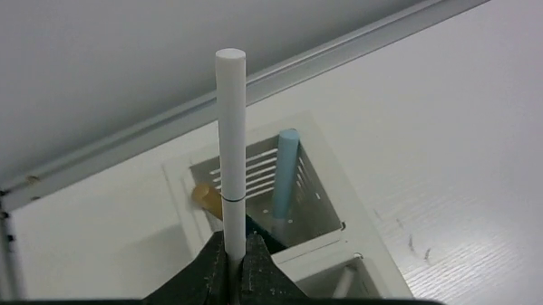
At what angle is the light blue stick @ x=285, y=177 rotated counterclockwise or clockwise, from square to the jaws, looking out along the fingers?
4 degrees clockwise

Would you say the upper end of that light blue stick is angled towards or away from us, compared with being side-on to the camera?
Towards us

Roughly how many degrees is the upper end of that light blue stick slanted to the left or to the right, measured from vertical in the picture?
7 degrees to the right

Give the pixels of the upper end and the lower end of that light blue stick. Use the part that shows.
x=291, y=128 and x=279, y=224

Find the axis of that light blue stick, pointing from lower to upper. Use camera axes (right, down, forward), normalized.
x=0.08, y=-0.86, z=-0.50

